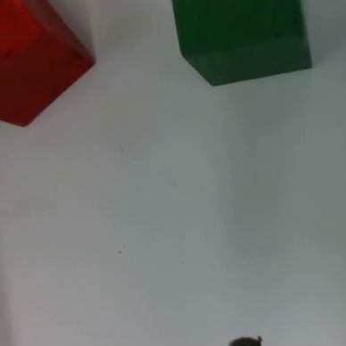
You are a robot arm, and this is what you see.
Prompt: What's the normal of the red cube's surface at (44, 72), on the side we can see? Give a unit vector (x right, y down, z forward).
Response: x=0.60, y=0.75, z=-0.26

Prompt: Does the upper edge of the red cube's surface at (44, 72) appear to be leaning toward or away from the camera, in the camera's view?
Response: Toward.

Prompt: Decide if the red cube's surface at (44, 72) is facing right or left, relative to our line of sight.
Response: Right.

